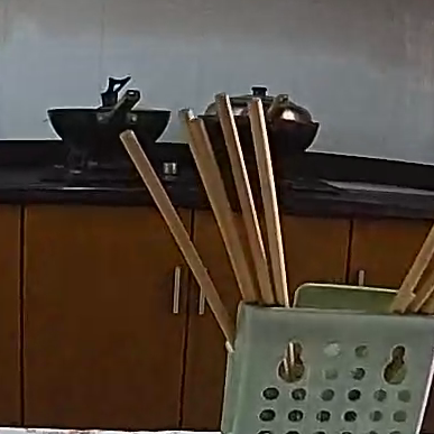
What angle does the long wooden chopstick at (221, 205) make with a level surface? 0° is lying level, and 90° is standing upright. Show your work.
Ends: lower (252, 301); upper (187, 109)
Axis, upper to lower (right, down, forward): [0.28, 0.84, 0.47]
Up: [0.07, -0.99, -0.10]
Result: 59°.
